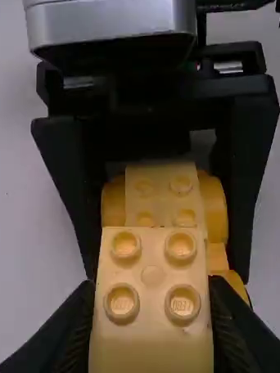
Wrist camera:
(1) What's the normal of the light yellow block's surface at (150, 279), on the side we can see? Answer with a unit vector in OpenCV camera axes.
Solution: [-0.07, -0.59, -0.80]
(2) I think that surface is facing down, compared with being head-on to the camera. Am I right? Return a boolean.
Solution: False
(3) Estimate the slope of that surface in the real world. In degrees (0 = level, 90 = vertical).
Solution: 1 degree
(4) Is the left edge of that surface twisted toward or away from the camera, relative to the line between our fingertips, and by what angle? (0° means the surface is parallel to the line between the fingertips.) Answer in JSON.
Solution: {"direction": "away", "degrees": 2}
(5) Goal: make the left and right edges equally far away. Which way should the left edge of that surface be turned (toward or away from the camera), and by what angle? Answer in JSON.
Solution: {"turn": "toward", "degrees": 3}
